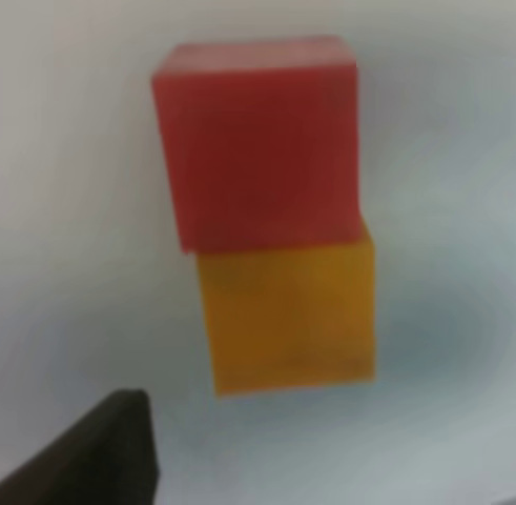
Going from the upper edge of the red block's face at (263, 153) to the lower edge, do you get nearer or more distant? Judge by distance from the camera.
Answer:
more distant
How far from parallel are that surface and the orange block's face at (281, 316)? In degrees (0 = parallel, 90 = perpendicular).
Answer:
2°
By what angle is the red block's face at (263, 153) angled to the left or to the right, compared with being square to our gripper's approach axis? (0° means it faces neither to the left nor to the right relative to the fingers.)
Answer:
right by 4°
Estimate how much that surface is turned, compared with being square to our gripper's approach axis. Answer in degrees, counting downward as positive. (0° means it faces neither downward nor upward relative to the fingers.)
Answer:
5
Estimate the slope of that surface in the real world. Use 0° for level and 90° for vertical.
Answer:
0°
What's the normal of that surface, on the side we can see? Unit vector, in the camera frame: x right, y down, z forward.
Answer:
(0.00, 0.46, -0.89)
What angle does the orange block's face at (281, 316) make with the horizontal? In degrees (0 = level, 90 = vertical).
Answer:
2°
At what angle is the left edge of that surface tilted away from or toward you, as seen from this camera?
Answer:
toward by 3°
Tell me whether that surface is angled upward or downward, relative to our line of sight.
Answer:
down
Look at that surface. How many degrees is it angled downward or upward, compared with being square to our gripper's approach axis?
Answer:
down by 3°
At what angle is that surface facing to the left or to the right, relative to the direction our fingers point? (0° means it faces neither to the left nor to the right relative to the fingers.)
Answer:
right by 5°
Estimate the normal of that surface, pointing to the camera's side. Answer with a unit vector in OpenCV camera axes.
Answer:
(0.02, 0.43, -0.90)
